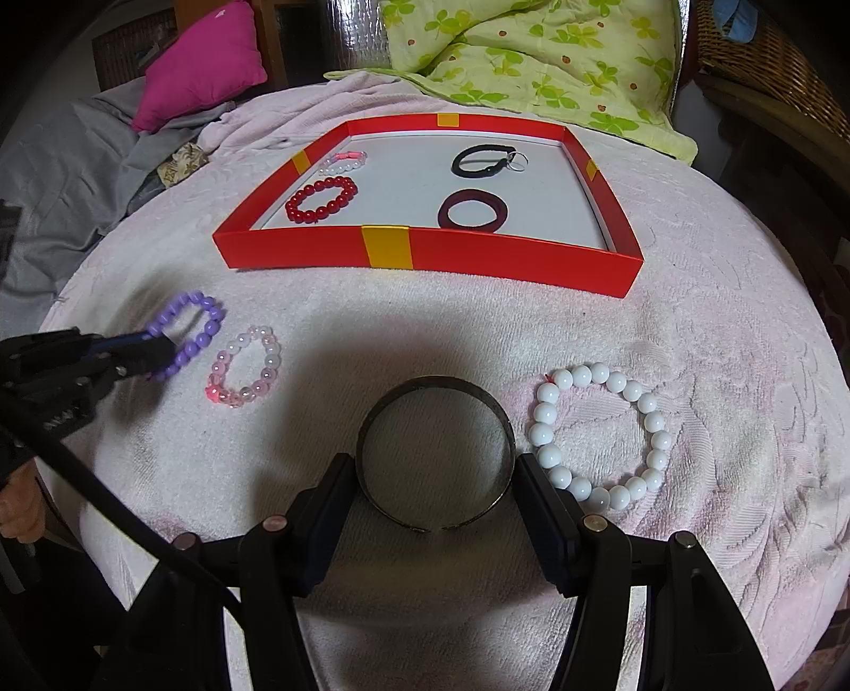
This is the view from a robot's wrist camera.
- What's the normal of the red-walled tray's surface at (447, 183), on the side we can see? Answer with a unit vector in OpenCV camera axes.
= x=-0.05, y=-0.58, z=-0.81
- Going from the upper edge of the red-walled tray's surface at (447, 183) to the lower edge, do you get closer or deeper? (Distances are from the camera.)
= closer
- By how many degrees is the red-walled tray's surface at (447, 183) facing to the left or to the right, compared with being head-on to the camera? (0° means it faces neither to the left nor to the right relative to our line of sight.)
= 0 degrees
